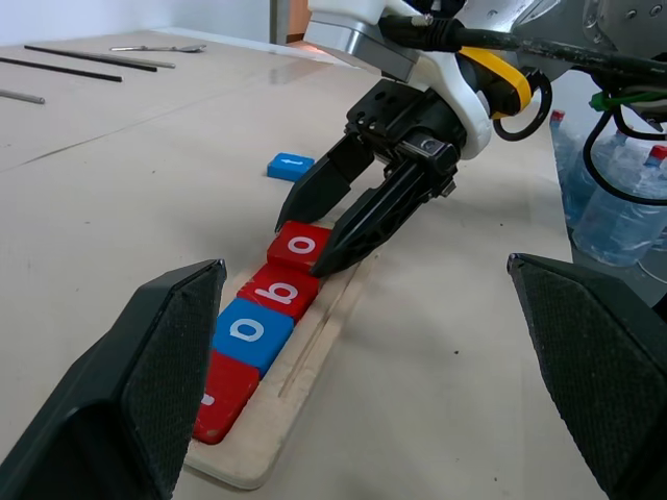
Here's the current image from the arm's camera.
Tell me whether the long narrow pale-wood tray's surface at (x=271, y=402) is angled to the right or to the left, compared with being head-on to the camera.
Right
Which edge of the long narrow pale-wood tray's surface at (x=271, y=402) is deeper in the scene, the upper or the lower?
Upper
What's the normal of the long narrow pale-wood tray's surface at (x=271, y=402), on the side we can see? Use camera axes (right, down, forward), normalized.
x=0.24, y=-0.76, z=-0.60
